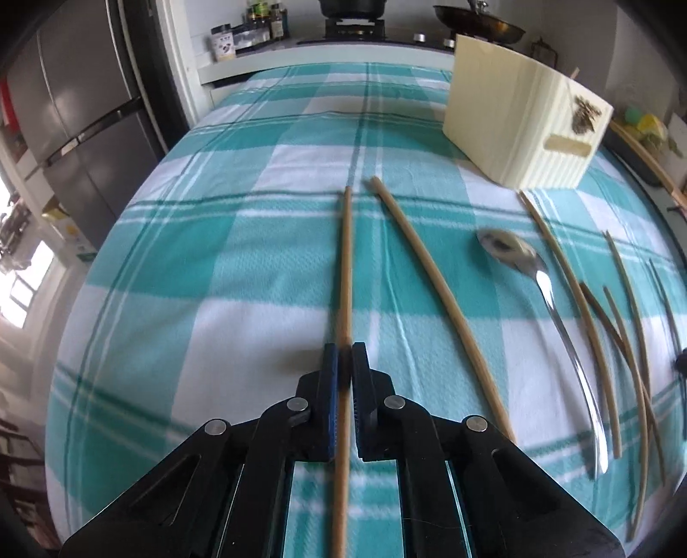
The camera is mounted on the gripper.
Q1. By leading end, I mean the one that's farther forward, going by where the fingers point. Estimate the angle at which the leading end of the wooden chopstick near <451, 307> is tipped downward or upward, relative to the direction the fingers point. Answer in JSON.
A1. {"direction": "up", "degrees": 43}

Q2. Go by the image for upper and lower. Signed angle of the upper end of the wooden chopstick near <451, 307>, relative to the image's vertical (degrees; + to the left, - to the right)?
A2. 27

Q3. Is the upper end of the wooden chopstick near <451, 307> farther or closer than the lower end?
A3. farther

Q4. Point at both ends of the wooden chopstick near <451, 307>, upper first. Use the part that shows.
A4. <373, 177> and <511, 444>

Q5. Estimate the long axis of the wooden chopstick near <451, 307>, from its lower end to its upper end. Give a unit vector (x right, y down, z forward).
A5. (-0.30, -0.80, 0.52)

